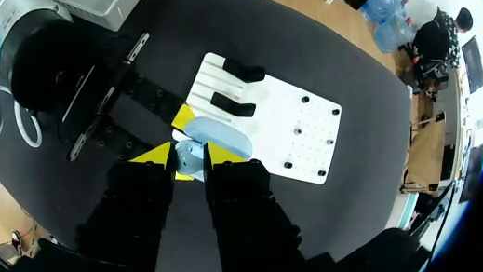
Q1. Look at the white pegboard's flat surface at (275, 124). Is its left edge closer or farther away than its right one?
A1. closer

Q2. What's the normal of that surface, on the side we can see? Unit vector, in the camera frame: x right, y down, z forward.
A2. x=0.26, y=-0.03, z=-0.97

